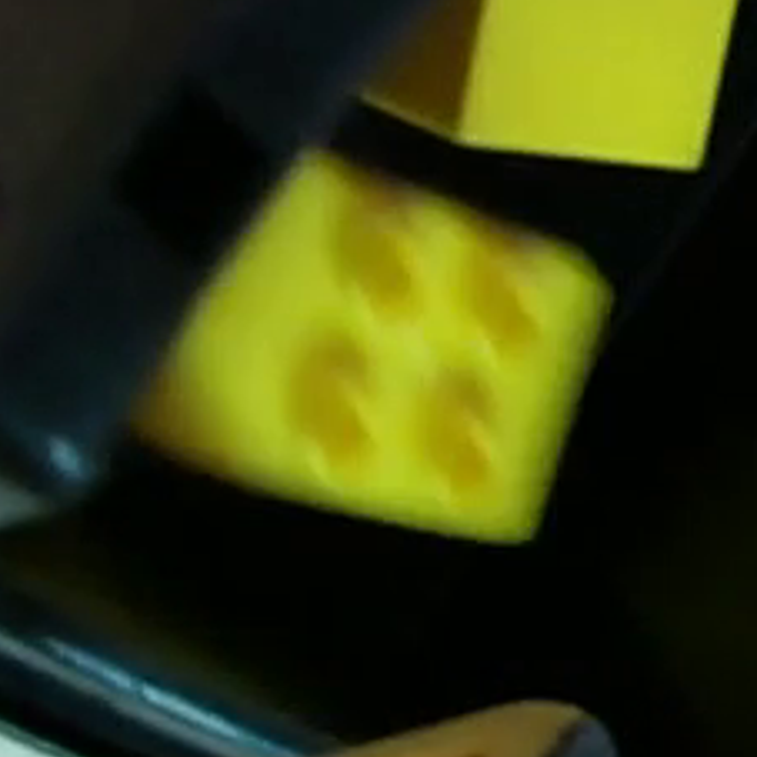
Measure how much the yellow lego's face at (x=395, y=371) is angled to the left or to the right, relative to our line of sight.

29 degrees right

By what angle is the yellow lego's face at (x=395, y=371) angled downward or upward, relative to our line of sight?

18 degrees down

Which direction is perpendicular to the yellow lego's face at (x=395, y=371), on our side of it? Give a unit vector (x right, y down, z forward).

(0.45, 0.28, -0.85)

